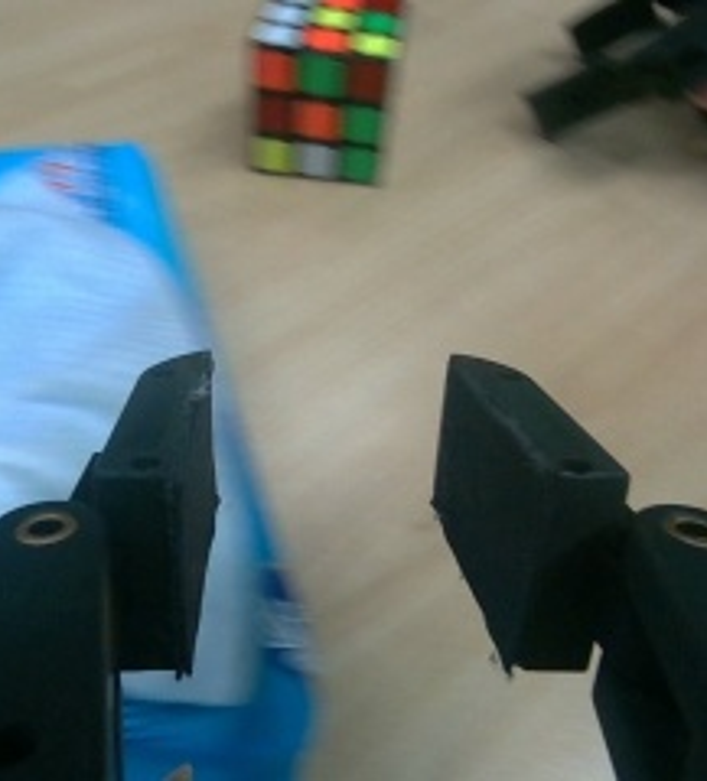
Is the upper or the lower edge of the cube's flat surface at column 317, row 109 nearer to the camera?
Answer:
upper
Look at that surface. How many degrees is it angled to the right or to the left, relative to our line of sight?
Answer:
left by 7°
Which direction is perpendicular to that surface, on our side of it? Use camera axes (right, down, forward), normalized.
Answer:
x=-0.08, y=0.72, z=-0.69
